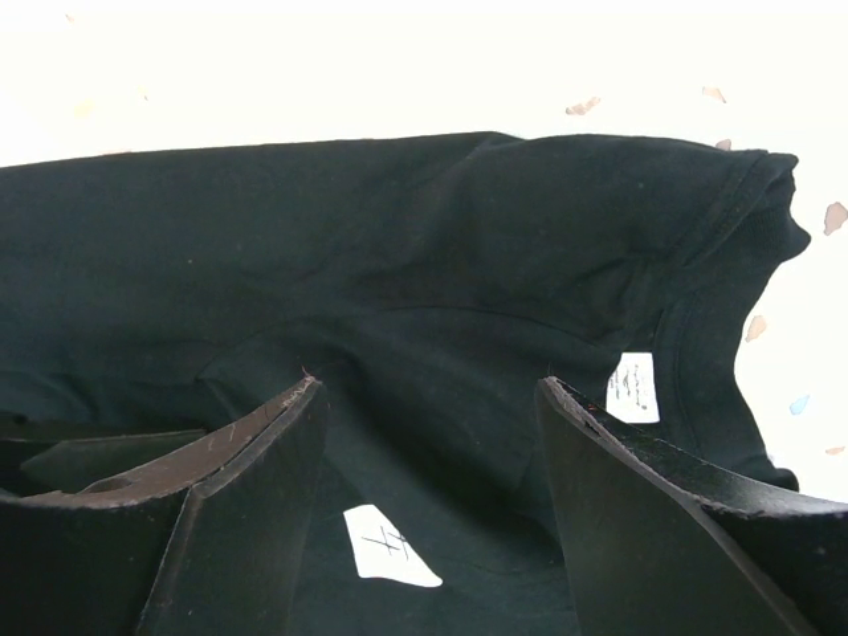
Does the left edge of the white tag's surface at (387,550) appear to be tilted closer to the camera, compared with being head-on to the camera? nope
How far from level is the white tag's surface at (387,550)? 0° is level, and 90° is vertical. 1 deg
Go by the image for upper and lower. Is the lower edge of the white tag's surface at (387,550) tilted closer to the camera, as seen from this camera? nope
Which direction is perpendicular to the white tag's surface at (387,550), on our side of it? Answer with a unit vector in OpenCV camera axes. [-0.20, 0.32, -0.92]
